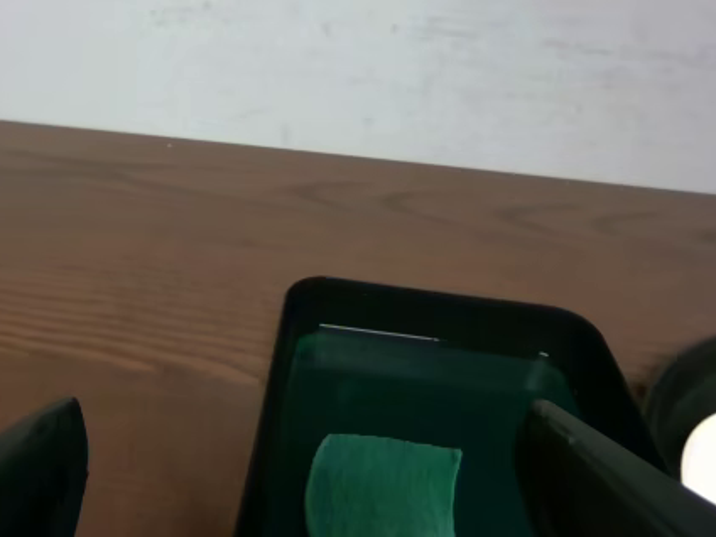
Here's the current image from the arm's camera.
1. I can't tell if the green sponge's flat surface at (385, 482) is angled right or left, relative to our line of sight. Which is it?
right
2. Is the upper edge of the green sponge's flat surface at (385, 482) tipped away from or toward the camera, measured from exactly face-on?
away
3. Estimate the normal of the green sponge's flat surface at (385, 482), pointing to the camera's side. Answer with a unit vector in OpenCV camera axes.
x=0.13, y=-0.76, z=-0.64
